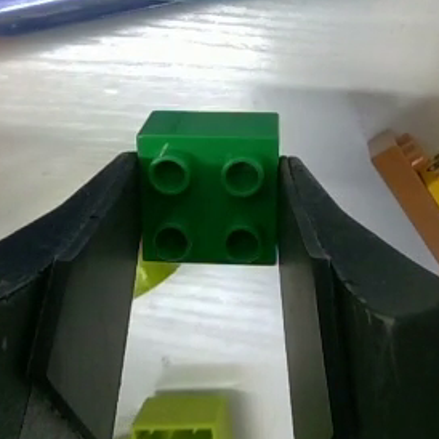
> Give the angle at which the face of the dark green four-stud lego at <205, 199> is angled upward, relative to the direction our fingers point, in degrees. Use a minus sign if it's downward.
39
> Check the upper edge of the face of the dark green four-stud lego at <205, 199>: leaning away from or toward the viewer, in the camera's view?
toward the viewer
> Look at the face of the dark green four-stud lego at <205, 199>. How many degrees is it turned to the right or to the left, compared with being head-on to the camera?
8° to the left
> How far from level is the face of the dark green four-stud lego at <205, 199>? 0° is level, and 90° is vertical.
7°
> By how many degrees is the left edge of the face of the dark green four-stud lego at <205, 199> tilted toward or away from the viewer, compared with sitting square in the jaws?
4° away from the viewer
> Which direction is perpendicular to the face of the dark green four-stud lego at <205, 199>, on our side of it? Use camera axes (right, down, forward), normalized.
x=-0.10, y=0.38, z=-0.92
